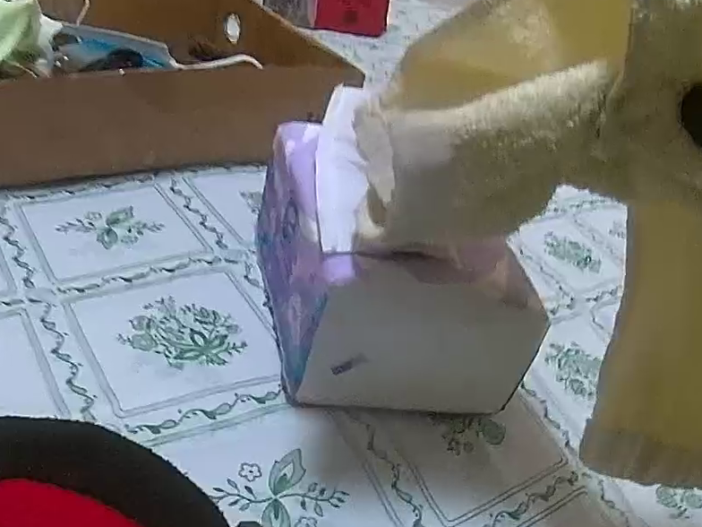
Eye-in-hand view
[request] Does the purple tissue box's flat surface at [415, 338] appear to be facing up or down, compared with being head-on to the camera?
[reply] down
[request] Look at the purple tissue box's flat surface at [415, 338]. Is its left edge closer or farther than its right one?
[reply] closer
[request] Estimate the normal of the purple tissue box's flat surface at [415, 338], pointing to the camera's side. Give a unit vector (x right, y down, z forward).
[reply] (0.19, 0.55, -0.81)
